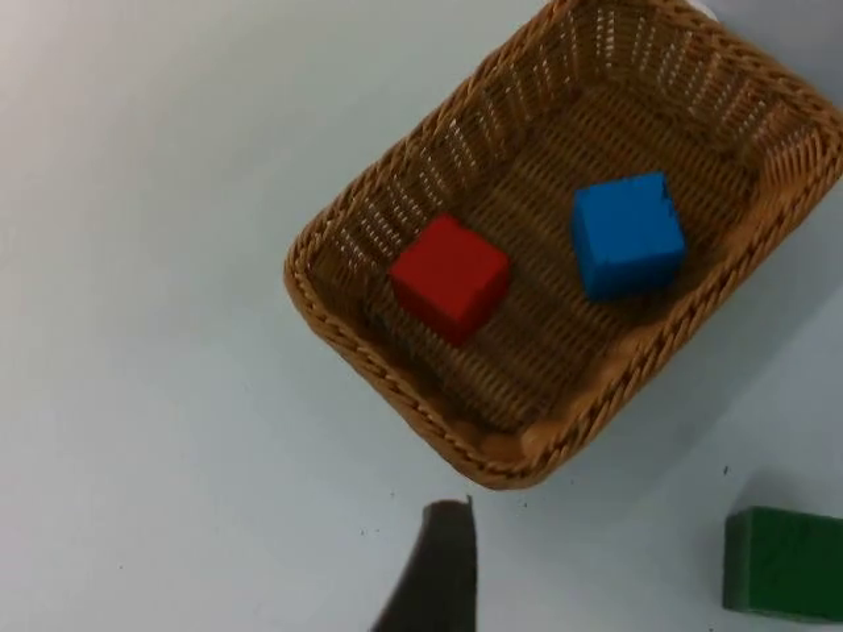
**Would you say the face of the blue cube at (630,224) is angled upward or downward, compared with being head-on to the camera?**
Up

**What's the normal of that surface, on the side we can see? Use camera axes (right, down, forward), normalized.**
(-0.10, -0.37, -0.92)

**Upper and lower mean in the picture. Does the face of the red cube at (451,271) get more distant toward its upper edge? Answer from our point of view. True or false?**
True

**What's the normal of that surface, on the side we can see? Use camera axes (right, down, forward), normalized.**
(-0.09, -0.36, -0.93)

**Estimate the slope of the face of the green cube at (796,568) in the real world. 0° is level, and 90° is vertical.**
2 deg

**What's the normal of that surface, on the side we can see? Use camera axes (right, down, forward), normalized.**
(-0.12, -0.36, -0.92)

